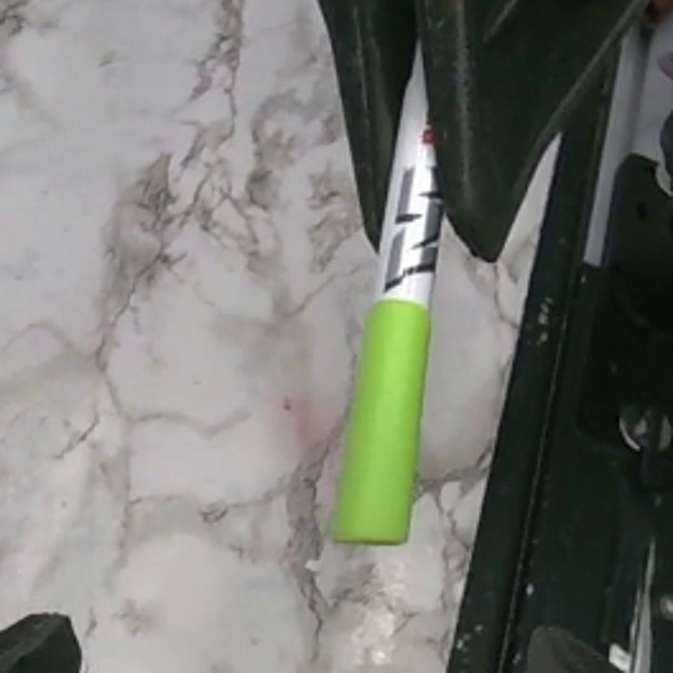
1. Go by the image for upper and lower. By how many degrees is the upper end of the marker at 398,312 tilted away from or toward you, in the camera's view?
31 degrees away.
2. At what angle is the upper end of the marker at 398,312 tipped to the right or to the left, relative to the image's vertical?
6 degrees right.
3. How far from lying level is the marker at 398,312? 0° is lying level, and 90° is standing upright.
6 degrees.
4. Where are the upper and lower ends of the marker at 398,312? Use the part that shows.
428,55 and 372,545
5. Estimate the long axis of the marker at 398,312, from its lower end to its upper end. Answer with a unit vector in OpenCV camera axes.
x=0.12, y=-0.88, z=0.46
